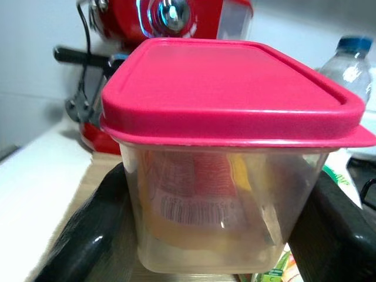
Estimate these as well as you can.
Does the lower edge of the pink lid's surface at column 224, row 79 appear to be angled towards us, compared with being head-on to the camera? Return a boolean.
True
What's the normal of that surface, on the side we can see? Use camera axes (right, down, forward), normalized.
(0.04, -0.86, -0.52)
